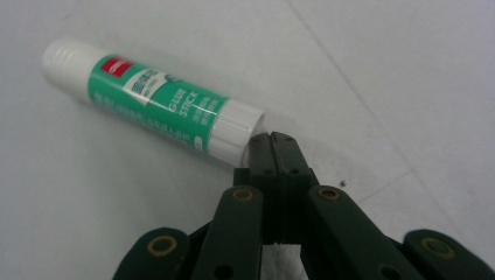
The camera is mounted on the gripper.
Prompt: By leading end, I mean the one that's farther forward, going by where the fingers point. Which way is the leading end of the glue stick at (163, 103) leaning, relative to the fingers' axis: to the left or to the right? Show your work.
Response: Ends: left (44, 52); right (253, 142)
Axis, right to left (right, down, forward): (-0.91, -0.39, 0.16)
Fingers: (-0.01, -0.31, 0.95)
Result: left

